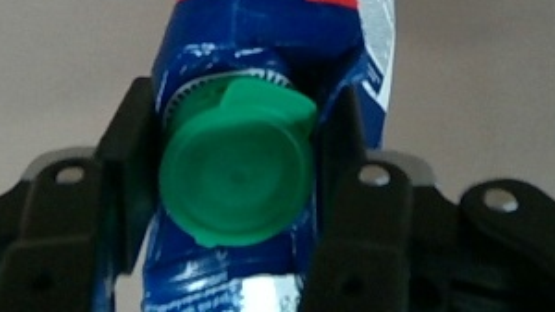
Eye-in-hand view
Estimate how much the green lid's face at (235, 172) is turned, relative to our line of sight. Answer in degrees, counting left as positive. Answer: 3
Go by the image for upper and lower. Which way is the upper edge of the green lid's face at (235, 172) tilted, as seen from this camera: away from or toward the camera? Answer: toward
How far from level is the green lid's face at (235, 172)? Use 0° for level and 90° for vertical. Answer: 21 degrees
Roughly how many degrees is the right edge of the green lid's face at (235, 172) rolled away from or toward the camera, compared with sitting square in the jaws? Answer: away by 1 degree
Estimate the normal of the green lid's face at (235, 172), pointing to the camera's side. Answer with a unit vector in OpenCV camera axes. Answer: x=0.01, y=0.29, z=-0.96
